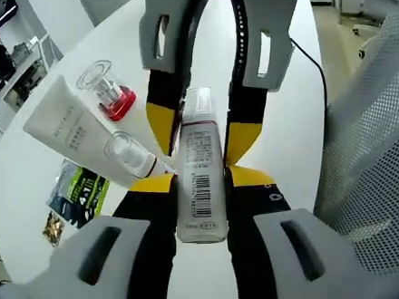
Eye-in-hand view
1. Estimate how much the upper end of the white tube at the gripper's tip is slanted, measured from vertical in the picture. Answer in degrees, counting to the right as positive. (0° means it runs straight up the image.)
-2
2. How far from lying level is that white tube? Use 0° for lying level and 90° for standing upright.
7 degrees
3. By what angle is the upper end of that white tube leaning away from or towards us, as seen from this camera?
36 degrees away
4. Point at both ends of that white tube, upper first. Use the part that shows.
(x=196, y=88) and (x=202, y=243)
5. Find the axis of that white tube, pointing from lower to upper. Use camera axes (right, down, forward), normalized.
[-0.03, -0.82, 0.57]
